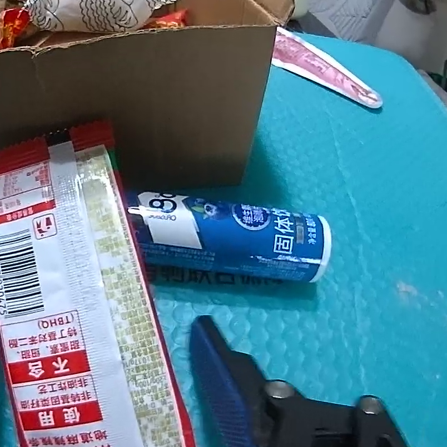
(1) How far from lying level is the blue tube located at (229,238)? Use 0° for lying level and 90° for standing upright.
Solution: 2°
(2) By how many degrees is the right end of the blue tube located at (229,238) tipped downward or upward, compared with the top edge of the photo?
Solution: 8° down
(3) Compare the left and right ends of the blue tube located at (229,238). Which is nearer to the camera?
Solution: left
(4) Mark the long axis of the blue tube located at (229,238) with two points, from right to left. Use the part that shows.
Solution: (330,253) and (126,223)
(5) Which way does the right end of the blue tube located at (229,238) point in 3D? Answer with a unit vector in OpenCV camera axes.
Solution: [0.98, 0.14, 0.17]
